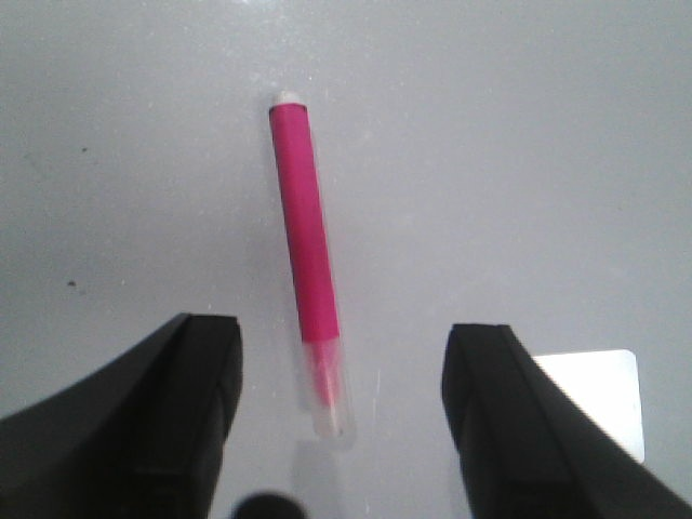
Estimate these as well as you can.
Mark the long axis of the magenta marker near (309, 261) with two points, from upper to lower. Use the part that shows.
(285, 92) and (333, 436)
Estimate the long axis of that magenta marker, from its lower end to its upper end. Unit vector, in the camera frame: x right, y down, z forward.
(-0.14, -0.99, -0.06)
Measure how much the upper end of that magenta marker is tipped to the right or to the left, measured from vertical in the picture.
8 degrees left
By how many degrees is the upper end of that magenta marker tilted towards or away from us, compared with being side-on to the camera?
4 degrees towards
